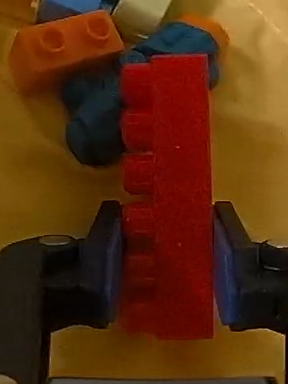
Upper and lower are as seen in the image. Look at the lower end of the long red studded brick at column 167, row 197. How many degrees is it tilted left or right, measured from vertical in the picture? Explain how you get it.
Ends: lower column 170, row 339; upper column 164, row 53
Result: right by 1 degree
